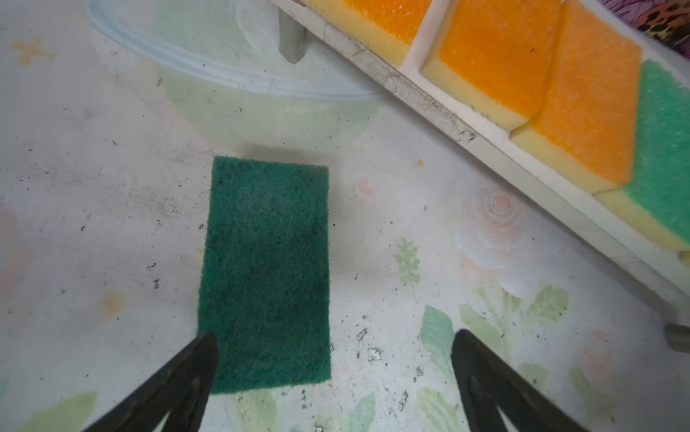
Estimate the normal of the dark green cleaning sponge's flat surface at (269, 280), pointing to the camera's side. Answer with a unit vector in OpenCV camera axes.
(0.27, -0.20, -0.94)
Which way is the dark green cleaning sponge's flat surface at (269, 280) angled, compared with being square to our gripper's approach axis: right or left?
right
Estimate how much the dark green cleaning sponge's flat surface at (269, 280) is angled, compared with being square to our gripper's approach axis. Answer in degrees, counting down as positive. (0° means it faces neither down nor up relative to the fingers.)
-40
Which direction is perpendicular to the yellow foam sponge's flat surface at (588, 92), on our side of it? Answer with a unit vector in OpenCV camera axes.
(0.24, -0.15, -0.96)
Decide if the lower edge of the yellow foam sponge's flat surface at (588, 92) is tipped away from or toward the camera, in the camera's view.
toward
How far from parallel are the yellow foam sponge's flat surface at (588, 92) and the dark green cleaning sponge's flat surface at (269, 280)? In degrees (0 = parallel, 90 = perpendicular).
3 degrees
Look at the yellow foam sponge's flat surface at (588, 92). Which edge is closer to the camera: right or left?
left
